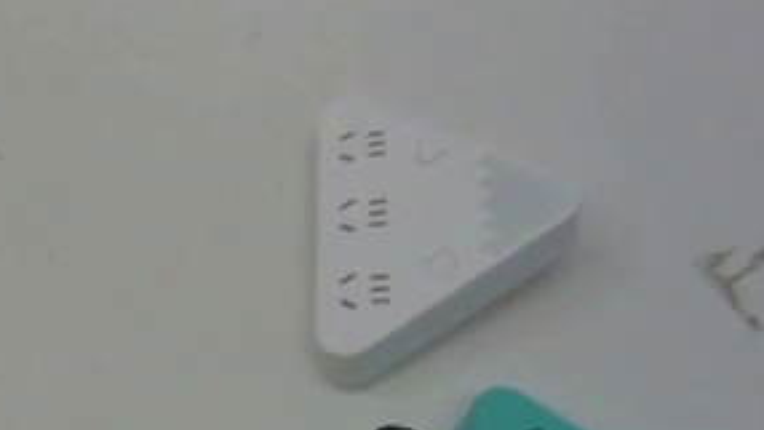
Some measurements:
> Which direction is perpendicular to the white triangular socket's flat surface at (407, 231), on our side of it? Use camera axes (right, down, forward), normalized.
[-0.08, -0.57, -0.82]
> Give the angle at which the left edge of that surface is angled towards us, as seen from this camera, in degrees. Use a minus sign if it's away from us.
-4
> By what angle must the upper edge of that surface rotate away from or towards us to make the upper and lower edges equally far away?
turn it 34 deg towards us
